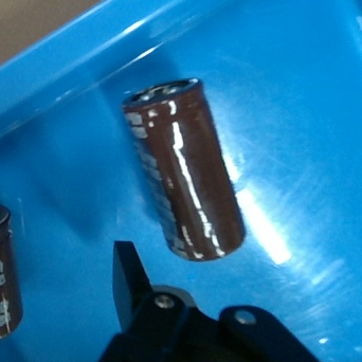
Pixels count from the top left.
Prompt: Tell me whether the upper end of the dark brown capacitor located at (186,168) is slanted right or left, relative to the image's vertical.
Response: Left

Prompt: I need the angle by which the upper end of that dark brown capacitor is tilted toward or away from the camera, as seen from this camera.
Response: Toward the camera by 24 degrees

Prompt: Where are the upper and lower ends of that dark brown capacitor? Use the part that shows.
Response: (162,83) and (211,259)

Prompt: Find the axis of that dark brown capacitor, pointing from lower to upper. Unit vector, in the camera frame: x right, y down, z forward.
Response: (-0.23, -0.88, -0.41)

